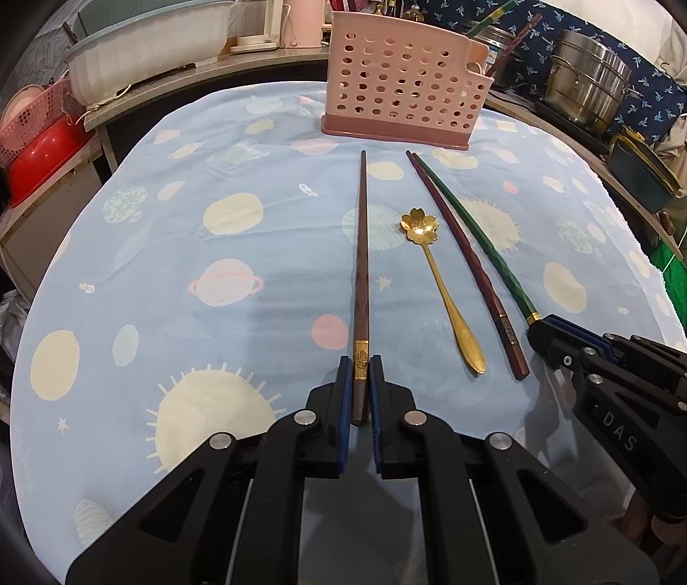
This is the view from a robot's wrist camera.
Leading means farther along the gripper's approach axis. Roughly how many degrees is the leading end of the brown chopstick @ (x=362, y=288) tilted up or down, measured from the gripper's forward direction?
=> 38 deg up
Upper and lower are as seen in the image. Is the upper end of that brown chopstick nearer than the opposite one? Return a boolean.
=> false
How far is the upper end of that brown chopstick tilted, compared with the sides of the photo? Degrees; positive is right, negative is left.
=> 1
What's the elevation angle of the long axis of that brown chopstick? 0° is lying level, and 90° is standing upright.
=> 2 deg
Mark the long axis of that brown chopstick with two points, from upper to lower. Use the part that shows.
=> (x=363, y=150) and (x=360, y=426)
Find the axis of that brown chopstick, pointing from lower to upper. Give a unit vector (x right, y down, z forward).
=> [0.05, -0.80, 0.59]
